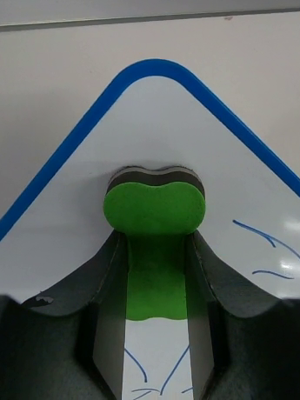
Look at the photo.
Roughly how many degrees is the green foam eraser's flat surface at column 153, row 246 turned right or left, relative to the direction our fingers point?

0 degrees

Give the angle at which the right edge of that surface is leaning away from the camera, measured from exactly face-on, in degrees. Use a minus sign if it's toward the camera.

-2

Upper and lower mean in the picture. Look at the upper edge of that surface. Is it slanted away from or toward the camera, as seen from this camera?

toward the camera

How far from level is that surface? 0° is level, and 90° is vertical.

38 degrees

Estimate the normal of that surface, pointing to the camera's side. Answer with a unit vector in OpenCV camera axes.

x=-0.04, y=0.43, z=-0.90

